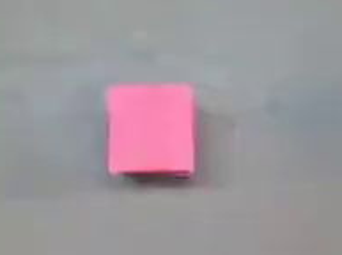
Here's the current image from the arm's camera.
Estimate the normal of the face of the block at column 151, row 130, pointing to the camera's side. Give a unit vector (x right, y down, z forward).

[-0.03, -0.04, -1.00]

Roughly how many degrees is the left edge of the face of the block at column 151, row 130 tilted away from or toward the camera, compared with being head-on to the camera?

Away by 4°.

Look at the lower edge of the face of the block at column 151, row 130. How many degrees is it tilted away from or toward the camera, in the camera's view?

Toward by 2°.

